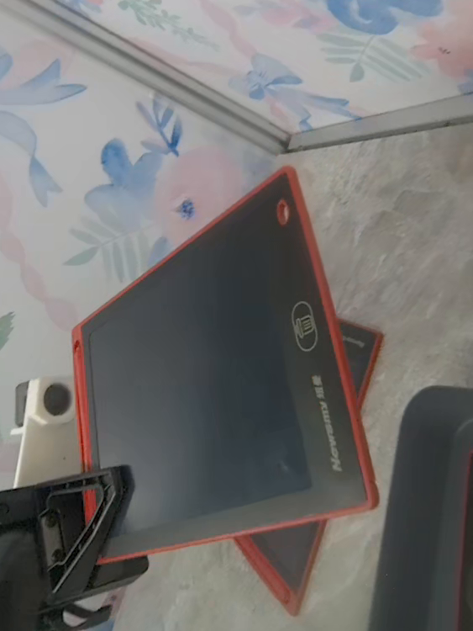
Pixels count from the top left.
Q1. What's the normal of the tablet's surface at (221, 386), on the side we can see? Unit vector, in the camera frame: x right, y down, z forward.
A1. (-0.72, -0.09, -0.69)

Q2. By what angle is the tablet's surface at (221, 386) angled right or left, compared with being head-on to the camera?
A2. Left by 48°.

